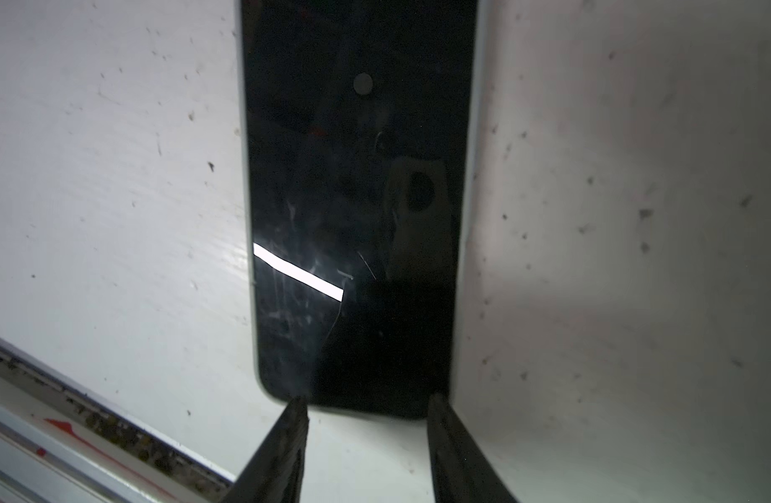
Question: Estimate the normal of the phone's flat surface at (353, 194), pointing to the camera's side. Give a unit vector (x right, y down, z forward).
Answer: x=-0.10, y=0.18, z=-0.98

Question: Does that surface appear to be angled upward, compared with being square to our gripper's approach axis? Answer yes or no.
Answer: yes

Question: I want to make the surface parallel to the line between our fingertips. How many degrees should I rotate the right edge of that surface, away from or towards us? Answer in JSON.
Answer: {"turn": "away", "degrees": 10}

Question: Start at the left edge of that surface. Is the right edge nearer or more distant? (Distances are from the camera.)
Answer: nearer

